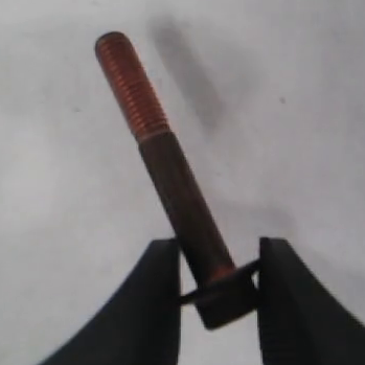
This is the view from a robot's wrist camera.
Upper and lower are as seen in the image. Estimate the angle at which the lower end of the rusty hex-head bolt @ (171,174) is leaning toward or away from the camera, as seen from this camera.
15 deg toward
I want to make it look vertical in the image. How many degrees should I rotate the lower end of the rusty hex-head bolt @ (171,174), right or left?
turn it 24 deg left
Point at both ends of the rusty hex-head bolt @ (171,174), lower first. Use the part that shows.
(237,318) and (107,33)
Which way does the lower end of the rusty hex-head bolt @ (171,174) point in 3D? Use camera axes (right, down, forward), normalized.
(0.41, 0.89, -0.21)
